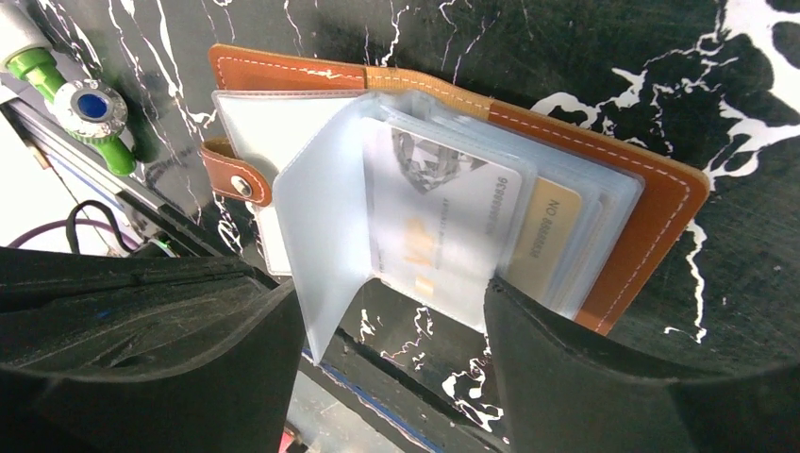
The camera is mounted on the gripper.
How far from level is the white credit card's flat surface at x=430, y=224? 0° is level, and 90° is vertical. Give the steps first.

Normal (right, down, forward): [-0.49, 0.63, -0.60]
Up: [-0.57, 0.57, -0.59]
Result: 6 degrees.

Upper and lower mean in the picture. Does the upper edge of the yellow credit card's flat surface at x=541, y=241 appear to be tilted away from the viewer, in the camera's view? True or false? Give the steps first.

Normal (right, down, forward): [-0.53, 0.59, -0.60]
Result: False.

